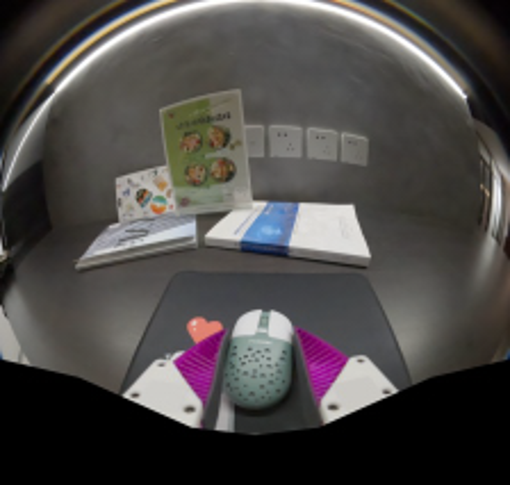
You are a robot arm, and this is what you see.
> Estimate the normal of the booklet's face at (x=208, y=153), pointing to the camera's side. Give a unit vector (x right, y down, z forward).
x=-0.07, y=0.48, z=-0.88
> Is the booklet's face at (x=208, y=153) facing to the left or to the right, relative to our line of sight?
Left.
